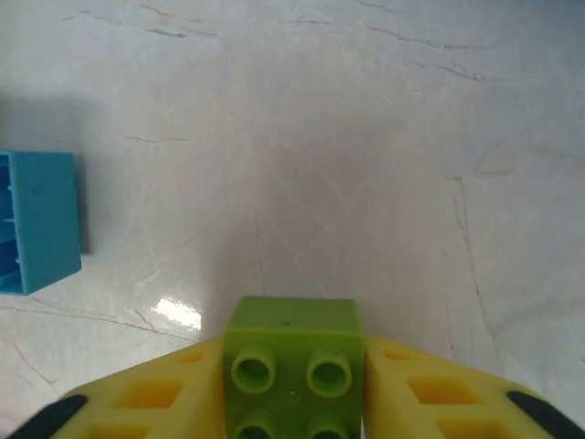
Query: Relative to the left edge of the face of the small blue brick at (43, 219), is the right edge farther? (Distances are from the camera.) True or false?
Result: true
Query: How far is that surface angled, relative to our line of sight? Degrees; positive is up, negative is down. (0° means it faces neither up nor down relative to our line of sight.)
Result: 0
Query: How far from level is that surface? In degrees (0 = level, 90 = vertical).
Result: 88°
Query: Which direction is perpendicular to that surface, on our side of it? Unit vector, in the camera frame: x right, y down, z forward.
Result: [1.00, 0.01, -0.05]
